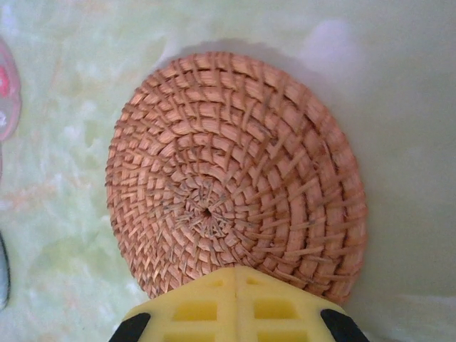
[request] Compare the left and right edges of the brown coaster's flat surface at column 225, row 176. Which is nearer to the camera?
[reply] Right
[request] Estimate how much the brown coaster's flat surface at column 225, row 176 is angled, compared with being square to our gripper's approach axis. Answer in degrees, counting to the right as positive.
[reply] -31
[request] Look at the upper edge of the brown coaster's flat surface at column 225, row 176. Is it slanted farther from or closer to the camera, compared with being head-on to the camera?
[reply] Closer
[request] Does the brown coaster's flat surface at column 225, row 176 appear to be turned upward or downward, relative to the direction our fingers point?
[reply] Up
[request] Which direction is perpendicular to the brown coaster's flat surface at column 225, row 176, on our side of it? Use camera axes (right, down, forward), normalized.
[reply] x=-0.51, y=0.13, z=-0.85
